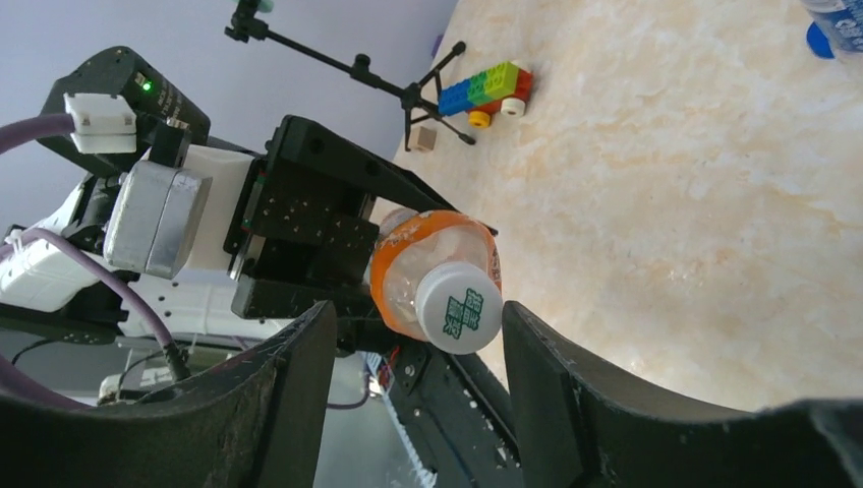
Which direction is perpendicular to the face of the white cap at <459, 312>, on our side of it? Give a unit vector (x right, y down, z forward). (0.11, 0.10, -0.99)
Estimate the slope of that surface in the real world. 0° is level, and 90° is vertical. 66 degrees
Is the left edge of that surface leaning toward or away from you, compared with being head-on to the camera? toward me
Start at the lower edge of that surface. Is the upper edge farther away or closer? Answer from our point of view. closer
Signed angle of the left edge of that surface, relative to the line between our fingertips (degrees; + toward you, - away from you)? 6
